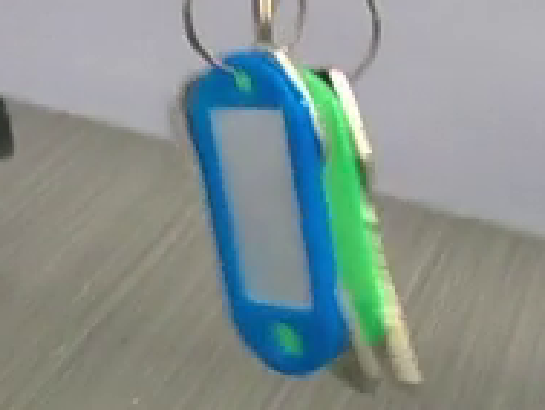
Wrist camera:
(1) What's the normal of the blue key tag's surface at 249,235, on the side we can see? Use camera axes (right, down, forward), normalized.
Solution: [-0.39, 0.26, -0.88]
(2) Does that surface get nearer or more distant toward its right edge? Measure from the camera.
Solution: nearer
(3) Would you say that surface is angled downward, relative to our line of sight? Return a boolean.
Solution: true
